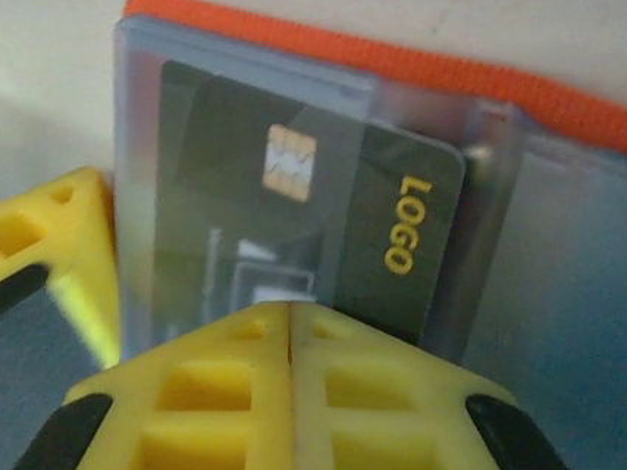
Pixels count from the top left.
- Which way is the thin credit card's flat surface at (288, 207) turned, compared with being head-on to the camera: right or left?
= left
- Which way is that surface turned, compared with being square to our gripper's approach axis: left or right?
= left
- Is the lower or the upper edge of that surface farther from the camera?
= the lower edge
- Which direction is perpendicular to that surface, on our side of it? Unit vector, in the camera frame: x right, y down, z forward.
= [-0.48, 0.36, -0.80]
